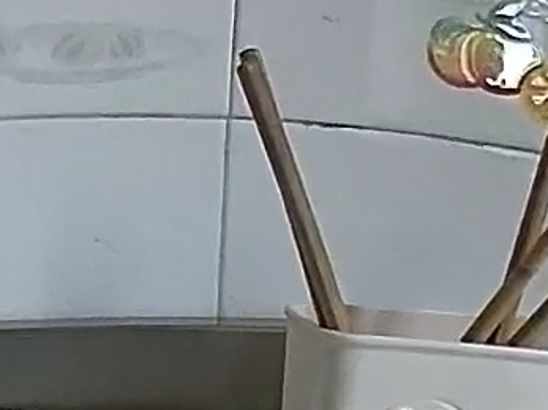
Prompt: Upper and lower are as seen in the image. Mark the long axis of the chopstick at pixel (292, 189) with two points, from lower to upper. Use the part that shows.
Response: (337, 331) and (243, 49)

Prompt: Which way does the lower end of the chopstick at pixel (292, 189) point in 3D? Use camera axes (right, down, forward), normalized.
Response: x=0.30, y=0.95, z=0.09

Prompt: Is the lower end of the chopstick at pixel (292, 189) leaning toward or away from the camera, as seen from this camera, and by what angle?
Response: Away from the camera by 5°

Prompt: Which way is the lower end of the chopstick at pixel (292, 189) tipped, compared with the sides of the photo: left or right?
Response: Right

